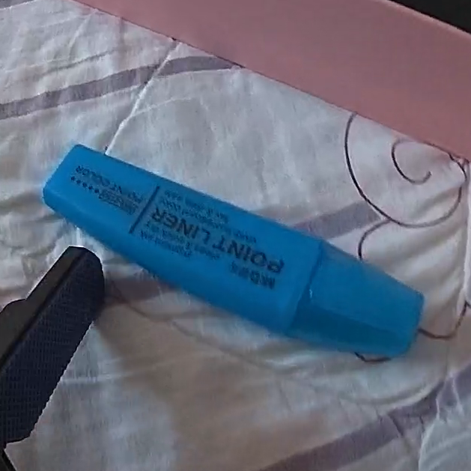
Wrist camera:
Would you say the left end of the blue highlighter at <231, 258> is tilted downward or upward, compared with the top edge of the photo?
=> Up
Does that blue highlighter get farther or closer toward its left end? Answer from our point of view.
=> Farther
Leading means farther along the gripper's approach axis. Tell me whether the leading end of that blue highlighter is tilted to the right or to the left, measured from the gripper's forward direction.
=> Left
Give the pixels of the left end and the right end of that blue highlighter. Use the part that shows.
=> <52, 169> and <417, 330>
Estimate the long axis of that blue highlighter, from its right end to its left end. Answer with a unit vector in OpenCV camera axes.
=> [-0.90, -0.39, 0.19]
